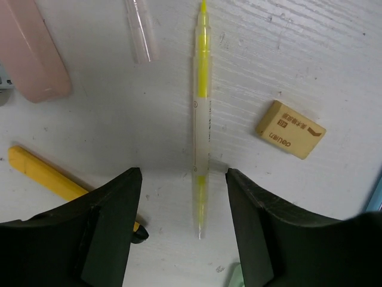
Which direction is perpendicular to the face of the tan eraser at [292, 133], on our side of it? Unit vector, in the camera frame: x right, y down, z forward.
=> x=0.00, y=0.38, z=-0.92
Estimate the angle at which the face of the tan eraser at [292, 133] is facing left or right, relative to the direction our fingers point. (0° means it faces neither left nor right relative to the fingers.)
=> right by 1 degree
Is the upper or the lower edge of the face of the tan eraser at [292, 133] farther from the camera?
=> lower
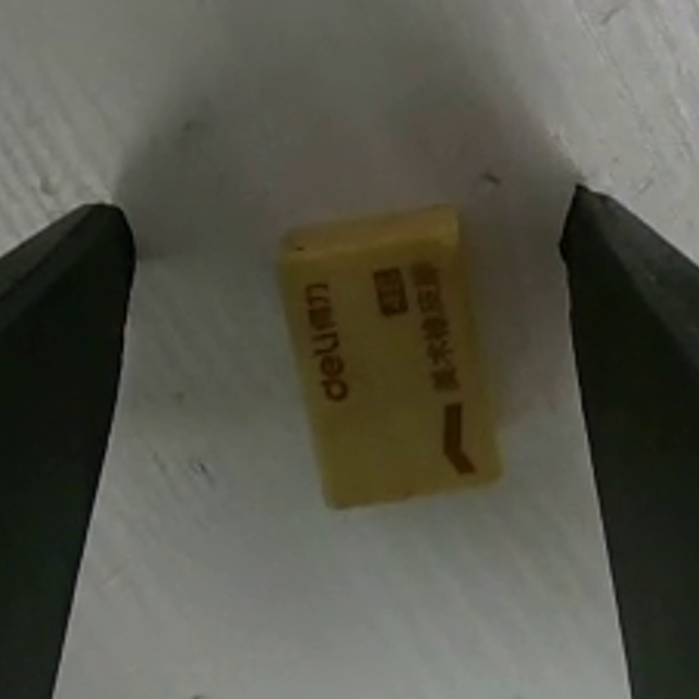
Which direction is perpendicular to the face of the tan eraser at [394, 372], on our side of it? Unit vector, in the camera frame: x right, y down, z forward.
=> x=-0.08, y=0.38, z=-0.92
